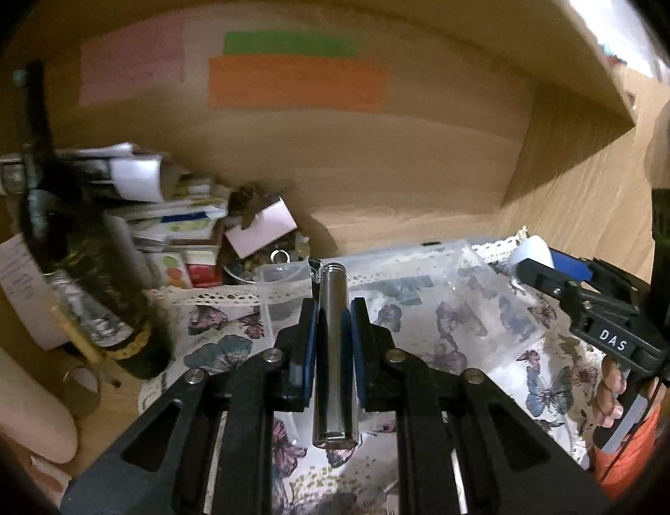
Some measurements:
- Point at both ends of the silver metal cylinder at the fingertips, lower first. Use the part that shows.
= x=335, y=449 and x=333, y=263
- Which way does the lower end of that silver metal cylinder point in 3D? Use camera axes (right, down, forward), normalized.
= (0.01, 0.56, -0.83)
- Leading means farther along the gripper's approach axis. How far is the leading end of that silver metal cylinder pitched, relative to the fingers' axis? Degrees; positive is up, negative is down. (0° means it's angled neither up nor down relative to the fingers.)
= 15
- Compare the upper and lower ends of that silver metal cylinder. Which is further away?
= Upper
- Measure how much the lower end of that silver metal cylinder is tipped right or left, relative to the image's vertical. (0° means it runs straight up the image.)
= 1° right
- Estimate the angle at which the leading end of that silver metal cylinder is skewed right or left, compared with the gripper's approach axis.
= 0°
